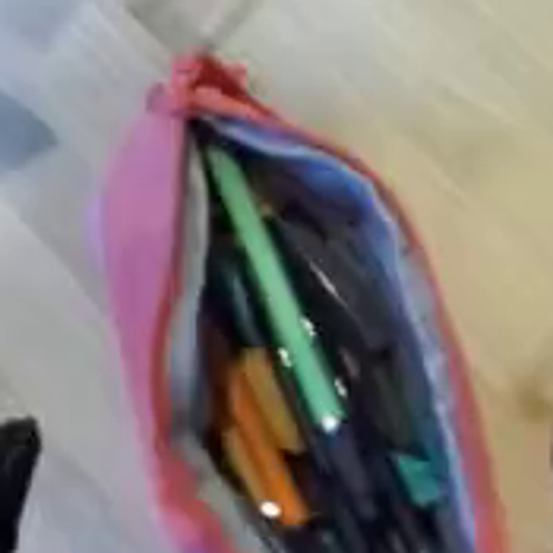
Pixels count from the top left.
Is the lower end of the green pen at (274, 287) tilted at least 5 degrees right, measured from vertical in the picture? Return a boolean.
true
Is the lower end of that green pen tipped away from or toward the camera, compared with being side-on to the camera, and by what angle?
toward the camera by 11 degrees
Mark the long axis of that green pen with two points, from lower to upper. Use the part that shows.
(334, 430) and (213, 142)
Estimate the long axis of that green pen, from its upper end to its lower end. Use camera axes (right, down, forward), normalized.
x=0.38, y=0.90, z=-0.19
